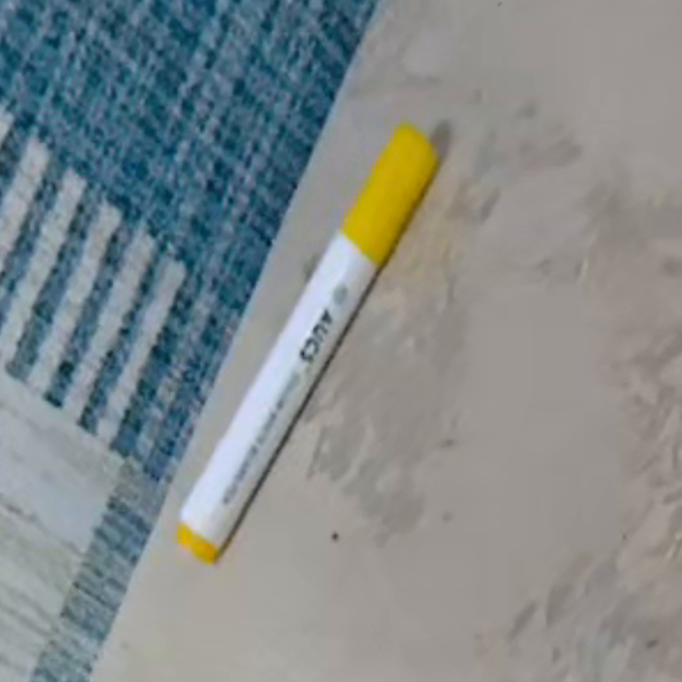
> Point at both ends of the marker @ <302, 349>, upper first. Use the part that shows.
<422, 134> and <189, 551>
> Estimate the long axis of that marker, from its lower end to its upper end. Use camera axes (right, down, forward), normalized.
(0.58, -0.81, 0.00)
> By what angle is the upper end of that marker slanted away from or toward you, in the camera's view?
1° toward
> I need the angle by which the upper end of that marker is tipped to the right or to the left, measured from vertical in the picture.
29° right
